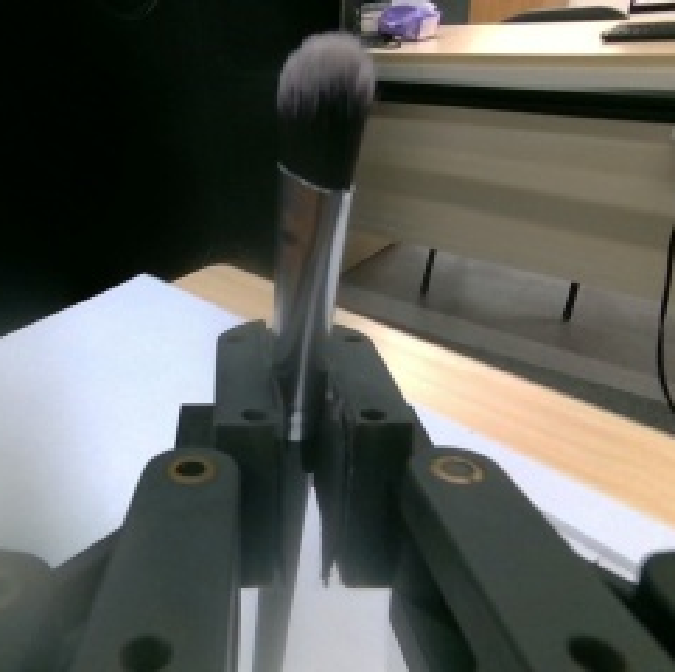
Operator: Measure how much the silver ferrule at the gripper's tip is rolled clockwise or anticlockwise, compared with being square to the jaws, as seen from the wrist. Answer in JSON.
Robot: {"direction": "clockwise", "degrees": 1}
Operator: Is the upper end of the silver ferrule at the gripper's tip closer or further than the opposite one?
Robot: closer
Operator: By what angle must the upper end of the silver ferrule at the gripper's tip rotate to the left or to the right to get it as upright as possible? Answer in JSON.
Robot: {"turn": "left", "degrees": 7}
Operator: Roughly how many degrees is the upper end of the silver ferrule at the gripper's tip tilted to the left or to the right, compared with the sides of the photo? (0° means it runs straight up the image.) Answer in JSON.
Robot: {"direction": "right", "degrees": 4}
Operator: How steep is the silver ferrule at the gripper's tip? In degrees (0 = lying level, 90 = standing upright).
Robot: 81 deg
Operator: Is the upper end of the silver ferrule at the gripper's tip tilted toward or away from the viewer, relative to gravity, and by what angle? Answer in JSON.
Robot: {"direction": "away", "degrees": 5}
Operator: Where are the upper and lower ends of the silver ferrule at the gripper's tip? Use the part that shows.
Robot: (316, 167) and (296, 440)
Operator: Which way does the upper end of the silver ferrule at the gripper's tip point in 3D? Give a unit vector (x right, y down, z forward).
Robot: [0.09, -0.89, -0.44]
